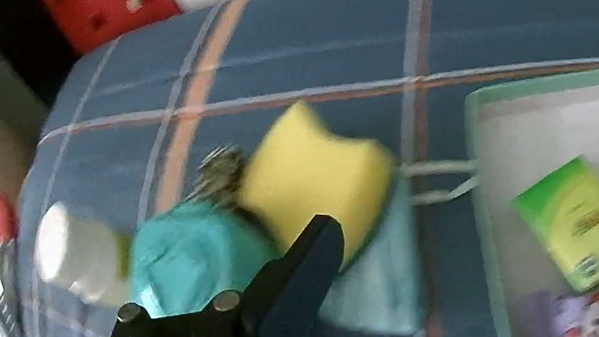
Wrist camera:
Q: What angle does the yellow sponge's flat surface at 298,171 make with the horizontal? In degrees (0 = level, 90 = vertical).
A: 20°
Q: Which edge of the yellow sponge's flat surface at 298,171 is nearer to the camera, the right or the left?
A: the right edge
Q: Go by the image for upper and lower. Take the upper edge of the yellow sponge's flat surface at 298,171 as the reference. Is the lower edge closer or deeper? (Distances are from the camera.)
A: closer
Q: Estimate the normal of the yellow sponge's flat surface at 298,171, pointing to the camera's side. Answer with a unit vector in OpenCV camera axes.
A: [-0.70, -0.41, -0.58]
